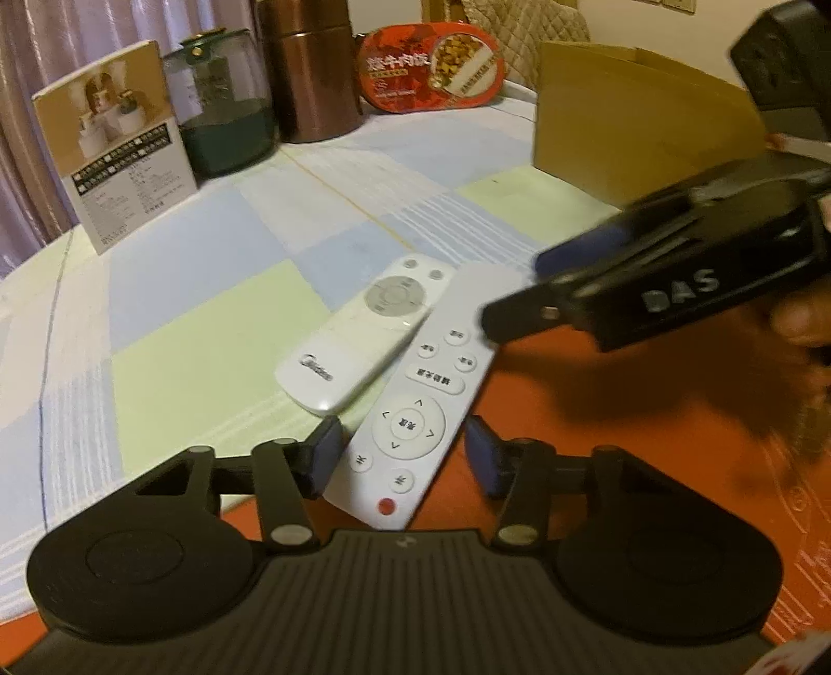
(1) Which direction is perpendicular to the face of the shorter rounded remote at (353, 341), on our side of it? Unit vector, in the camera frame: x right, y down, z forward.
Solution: x=-0.05, y=-0.62, z=-0.78
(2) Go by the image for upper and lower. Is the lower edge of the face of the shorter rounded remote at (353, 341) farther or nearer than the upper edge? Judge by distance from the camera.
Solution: nearer
